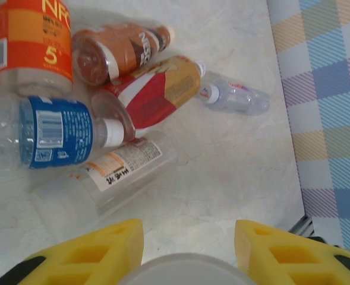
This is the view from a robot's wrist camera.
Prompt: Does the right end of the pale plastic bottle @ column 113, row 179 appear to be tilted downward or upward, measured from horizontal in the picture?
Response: Up

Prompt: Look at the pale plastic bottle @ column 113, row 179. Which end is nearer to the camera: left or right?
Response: Left

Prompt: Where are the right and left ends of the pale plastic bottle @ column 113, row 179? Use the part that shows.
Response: column 171, row 143 and column 43, row 222

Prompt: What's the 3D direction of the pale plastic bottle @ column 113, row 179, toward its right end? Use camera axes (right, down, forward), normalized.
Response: x=0.64, y=-0.40, z=0.65

